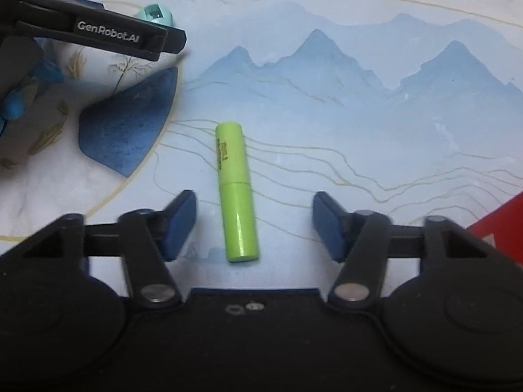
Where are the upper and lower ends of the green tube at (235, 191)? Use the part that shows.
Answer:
(228, 121) and (243, 262)
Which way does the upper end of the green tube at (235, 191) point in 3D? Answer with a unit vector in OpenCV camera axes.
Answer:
[-0.13, -0.93, 0.34]
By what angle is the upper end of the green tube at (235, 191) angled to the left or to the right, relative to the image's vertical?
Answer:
Left by 6°
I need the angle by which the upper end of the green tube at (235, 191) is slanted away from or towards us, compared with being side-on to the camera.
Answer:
Away by 22°
